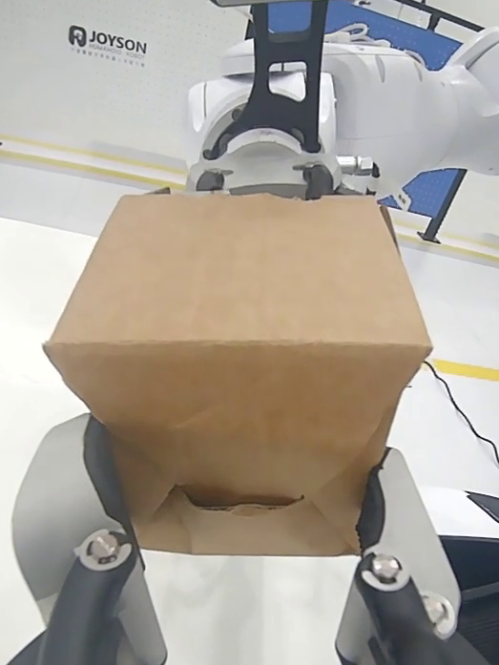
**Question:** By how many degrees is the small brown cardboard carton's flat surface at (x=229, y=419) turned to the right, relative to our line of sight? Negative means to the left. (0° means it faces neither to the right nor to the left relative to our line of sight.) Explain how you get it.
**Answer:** Normal (right, down, forward): (-0.04, 0.59, -0.81)
Result: -6

